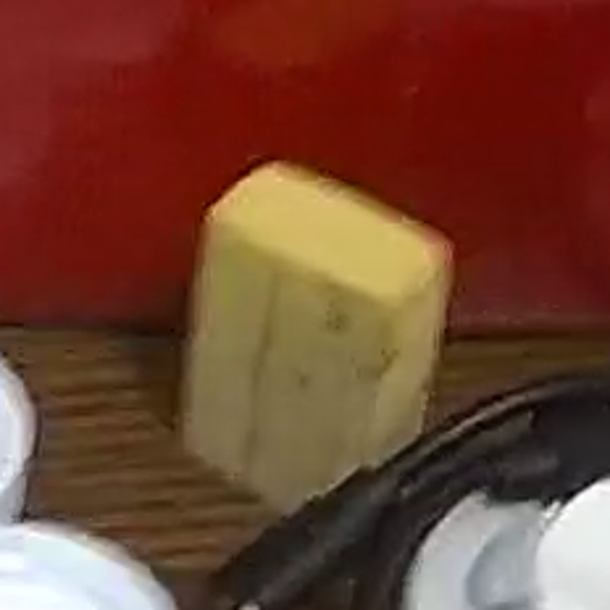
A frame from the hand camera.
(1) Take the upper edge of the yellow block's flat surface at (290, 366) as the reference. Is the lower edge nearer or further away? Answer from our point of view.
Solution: further away
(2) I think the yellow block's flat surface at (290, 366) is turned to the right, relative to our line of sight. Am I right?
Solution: no
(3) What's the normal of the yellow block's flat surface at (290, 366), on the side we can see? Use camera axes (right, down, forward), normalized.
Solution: [-0.52, 0.49, -0.70]
